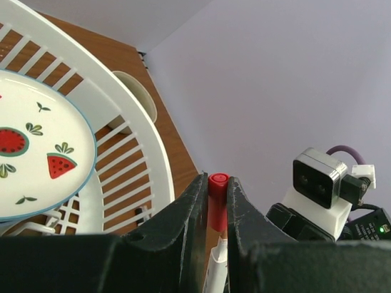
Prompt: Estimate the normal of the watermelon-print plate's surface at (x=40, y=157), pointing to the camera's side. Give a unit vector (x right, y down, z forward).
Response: [0.57, -0.57, -0.60]

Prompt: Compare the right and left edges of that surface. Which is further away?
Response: The right edge.

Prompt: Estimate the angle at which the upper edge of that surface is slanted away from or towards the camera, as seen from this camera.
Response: Away from the camera by 34°.

